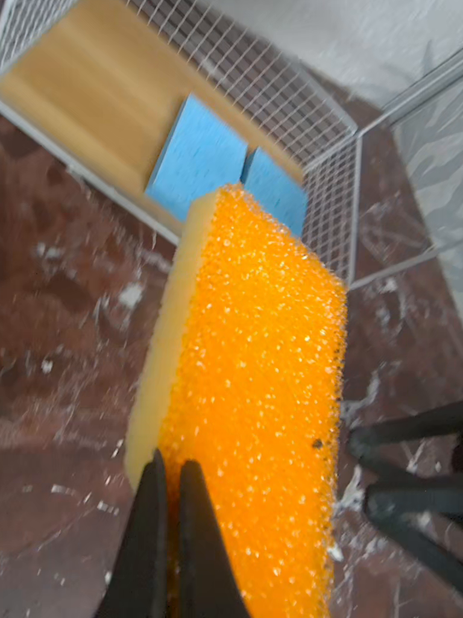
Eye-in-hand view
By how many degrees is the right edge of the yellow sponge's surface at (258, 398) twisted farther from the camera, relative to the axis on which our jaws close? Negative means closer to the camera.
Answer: 38
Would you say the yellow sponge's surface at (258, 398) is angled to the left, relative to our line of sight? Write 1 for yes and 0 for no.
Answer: 0
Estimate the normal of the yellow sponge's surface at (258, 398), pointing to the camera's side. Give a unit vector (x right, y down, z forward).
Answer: x=0.72, y=-0.19, z=-0.67
